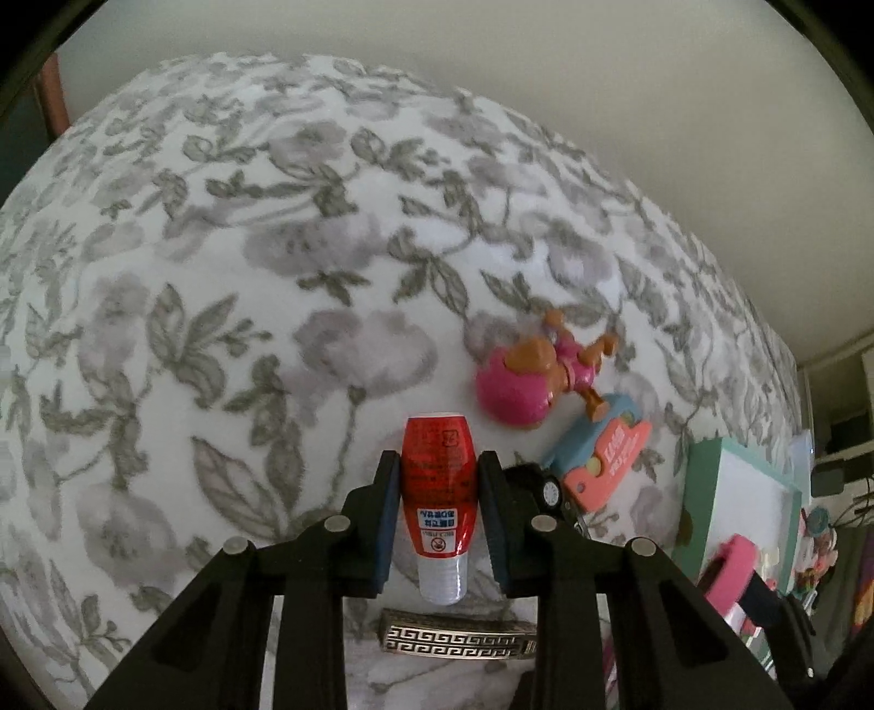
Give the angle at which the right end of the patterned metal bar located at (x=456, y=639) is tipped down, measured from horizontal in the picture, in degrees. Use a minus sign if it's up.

5

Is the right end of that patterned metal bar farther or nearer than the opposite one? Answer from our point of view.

Farther

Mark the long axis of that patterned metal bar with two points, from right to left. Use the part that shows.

(x=536, y=641) and (x=377, y=628)

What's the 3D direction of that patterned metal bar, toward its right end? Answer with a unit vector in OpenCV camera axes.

[0.93, 0.34, 0.13]

